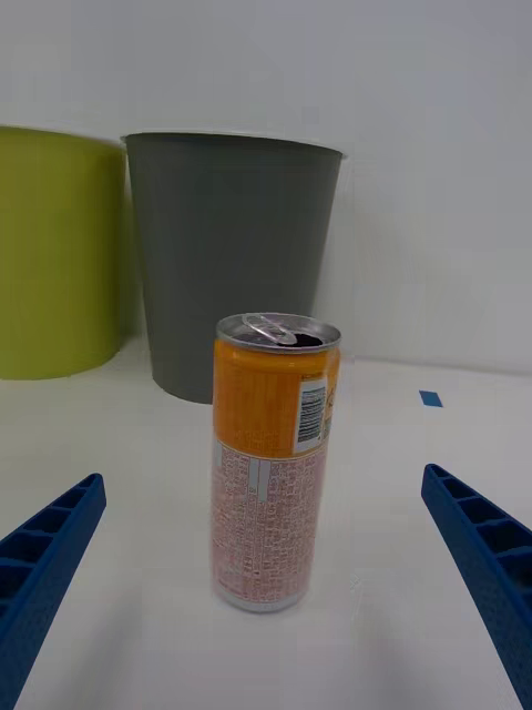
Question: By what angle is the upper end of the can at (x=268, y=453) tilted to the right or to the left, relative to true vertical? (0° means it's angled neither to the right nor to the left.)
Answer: 1 degree to the left.

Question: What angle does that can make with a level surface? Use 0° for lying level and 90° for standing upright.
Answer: 89 degrees.

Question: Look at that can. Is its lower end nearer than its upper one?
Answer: No.

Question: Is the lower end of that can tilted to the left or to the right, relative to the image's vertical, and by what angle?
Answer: 3 degrees to the left.

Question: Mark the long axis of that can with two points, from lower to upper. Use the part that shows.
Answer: (x=259, y=612) and (x=276, y=313)

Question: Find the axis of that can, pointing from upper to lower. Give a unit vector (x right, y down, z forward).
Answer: x=-0.05, y=0.94, z=0.33

